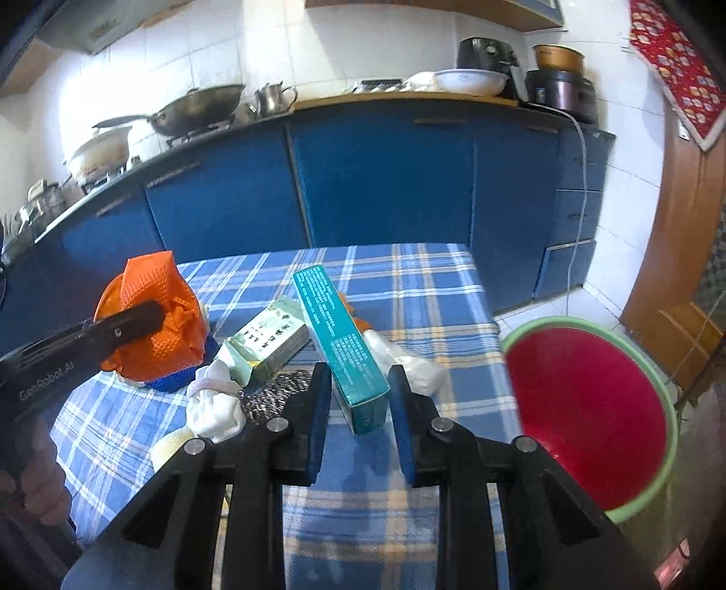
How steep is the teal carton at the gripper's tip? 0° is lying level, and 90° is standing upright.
14°

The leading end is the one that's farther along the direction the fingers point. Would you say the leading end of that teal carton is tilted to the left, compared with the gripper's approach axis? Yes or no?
yes

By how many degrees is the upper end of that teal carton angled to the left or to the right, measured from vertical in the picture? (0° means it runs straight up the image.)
27° left

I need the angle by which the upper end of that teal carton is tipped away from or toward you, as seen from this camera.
34° away

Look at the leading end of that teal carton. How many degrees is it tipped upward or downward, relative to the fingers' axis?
34° up

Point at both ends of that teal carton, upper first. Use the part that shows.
(x=303, y=268) and (x=381, y=425)

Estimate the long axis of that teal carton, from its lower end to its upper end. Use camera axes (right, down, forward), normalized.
[-0.43, -0.67, 0.61]

